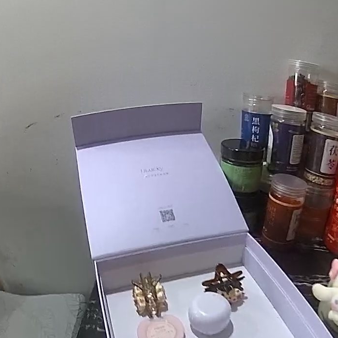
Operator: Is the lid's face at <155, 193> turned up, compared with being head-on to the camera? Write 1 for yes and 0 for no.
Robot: 1
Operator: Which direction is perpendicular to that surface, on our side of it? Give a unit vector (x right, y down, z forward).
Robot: (0.10, -0.69, -0.72)
